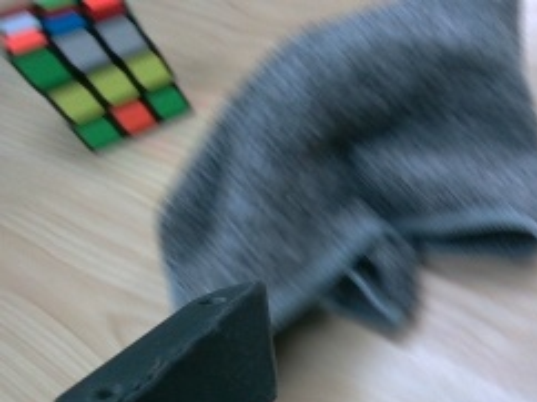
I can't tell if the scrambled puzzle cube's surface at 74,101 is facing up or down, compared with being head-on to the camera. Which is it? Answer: down
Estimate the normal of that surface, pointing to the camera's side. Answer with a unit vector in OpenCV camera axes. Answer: x=0.32, y=0.49, z=-0.81
